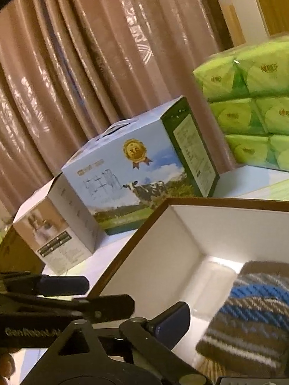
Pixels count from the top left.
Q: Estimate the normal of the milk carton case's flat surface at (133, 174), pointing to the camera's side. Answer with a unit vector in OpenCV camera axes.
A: x=-0.38, y=0.58, z=-0.72
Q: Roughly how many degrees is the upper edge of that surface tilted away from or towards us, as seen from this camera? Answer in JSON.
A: {"direction": "towards", "degrees": 35}
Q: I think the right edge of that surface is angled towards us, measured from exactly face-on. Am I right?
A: Yep
